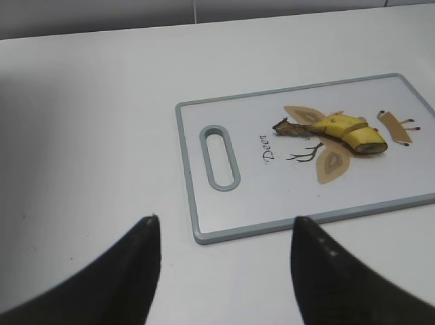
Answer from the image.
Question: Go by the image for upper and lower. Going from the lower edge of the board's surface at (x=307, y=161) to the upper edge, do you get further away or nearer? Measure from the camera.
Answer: further away

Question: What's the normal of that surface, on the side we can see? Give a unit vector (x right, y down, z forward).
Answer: (-0.02, -0.61, -0.79)

